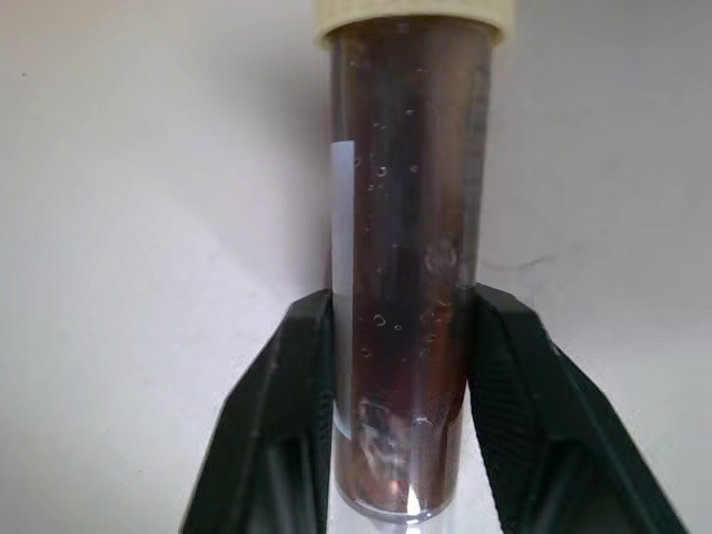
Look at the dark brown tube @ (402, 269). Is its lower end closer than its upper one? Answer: No.
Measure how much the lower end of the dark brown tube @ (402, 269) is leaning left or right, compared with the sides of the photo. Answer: Left by 2°.
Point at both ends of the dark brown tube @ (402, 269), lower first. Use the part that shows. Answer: (394, 521) and (408, 17)
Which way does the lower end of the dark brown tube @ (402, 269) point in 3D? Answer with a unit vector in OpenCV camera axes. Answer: (0.00, 0.96, 0.29)
